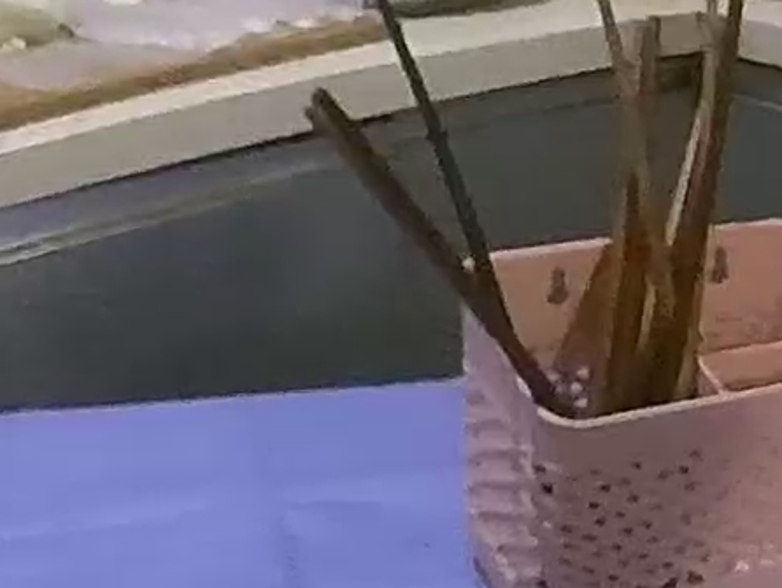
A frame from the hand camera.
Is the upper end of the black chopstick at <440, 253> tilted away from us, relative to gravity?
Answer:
no
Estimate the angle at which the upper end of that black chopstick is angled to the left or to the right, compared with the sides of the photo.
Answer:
39° left
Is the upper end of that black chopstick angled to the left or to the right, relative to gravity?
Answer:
left
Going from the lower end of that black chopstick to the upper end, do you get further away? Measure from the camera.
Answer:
no
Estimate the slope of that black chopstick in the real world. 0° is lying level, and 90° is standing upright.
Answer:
55°
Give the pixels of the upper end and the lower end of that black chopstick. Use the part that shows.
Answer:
<308, 97> and <564, 415>
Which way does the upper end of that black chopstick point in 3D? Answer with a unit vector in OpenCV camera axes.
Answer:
(-0.55, -0.63, -0.55)
